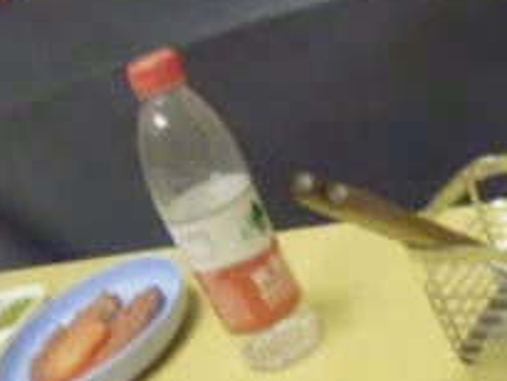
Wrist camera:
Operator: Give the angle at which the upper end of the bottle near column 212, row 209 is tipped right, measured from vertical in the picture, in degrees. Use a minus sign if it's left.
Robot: -25
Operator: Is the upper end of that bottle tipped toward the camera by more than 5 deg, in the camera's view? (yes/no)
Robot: Yes.
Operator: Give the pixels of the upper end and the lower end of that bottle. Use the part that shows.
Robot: column 151, row 52 and column 293, row 361
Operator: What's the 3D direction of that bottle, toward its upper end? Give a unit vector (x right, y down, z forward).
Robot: x=-0.38, y=-0.89, z=-0.25
